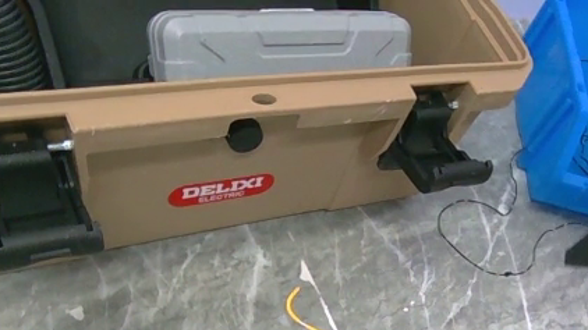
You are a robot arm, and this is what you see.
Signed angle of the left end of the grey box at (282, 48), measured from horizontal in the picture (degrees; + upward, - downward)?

-1

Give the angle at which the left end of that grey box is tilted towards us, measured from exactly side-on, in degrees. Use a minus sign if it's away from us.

26

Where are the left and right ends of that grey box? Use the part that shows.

(147, 52) and (410, 45)

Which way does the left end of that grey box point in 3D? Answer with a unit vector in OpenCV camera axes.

[-0.90, 0.13, -0.42]

